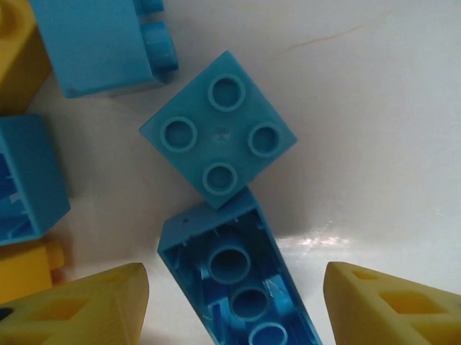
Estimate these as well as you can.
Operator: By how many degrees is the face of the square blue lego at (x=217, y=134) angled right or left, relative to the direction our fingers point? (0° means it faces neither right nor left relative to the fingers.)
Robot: 8 deg right.
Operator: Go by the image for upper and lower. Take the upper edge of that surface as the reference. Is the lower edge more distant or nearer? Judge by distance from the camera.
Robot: More distant.
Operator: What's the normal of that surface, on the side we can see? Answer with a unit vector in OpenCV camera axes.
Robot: [0.12, 0.27, -0.95]
